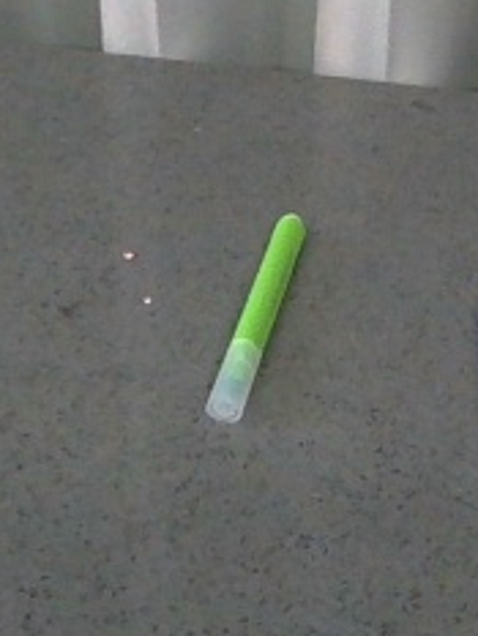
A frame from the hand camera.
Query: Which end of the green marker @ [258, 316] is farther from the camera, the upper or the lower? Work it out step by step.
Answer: Ends: lower [219, 420]; upper [295, 215]
Axis, upper to lower (right, down, forward): (-0.26, 0.66, -0.70)
Result: Upper
